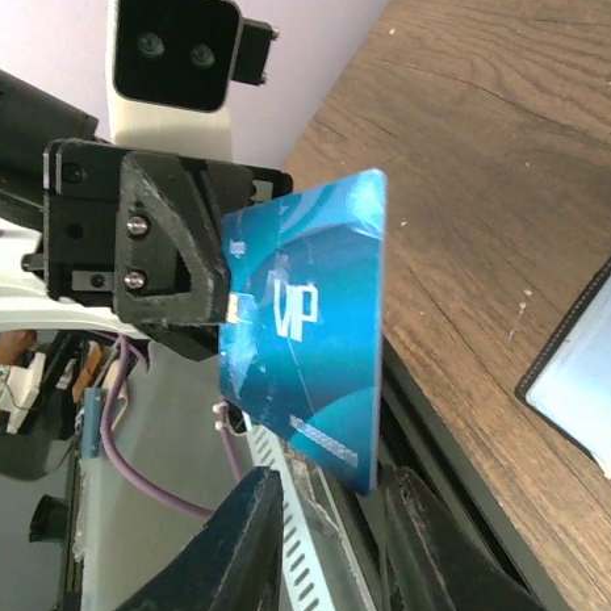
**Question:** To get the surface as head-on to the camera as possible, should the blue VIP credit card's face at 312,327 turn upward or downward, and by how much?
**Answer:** Turn it upward by 4°

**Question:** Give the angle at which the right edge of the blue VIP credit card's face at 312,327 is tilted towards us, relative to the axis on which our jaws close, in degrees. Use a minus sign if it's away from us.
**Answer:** 61

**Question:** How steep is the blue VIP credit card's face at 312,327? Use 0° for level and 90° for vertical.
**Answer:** 22°

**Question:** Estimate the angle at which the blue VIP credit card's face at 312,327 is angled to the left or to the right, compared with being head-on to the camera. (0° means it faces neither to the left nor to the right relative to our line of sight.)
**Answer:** To the left by 63°

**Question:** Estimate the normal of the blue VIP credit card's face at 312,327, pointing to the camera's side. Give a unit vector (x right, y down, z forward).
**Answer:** x=-0.89, y=0.01, z=-0.45

